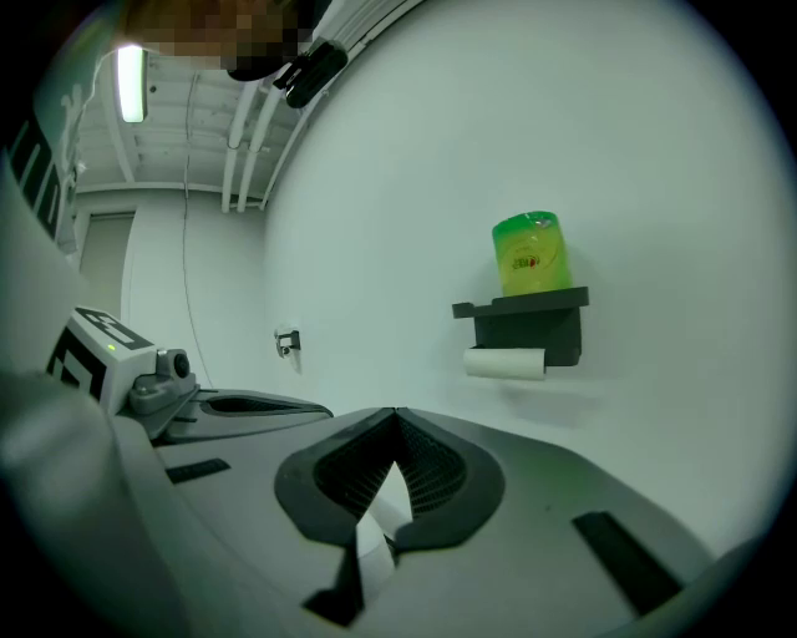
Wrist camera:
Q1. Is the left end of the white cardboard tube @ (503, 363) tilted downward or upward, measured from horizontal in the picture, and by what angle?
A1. 1 degree upward

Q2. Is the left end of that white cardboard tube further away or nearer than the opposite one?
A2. further away

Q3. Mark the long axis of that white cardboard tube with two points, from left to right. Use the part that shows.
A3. (463, 362) and (545, 363)

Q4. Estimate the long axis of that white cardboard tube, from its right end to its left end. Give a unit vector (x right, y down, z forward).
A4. (-0.64, 0.11, 0.76)

